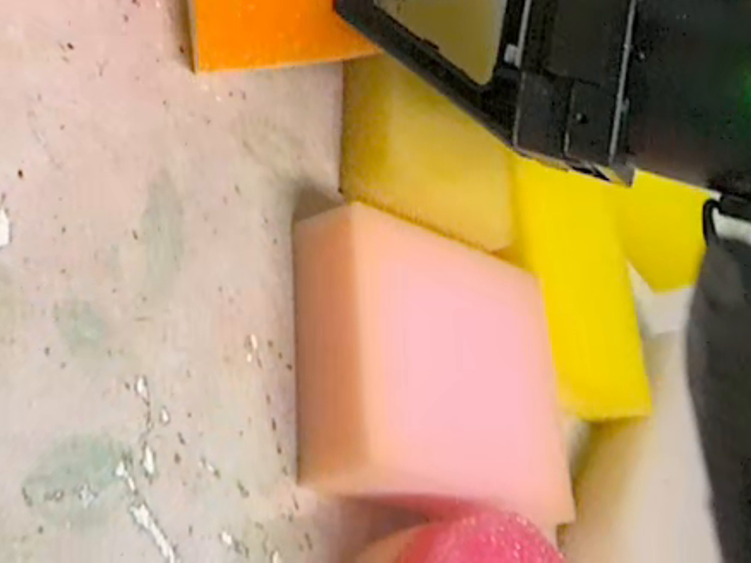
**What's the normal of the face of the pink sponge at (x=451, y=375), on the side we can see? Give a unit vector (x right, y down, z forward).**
x=0.73, y=-0.20, z=-0.66

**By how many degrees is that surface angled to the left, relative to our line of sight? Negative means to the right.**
-51

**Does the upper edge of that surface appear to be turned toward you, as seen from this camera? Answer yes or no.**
no

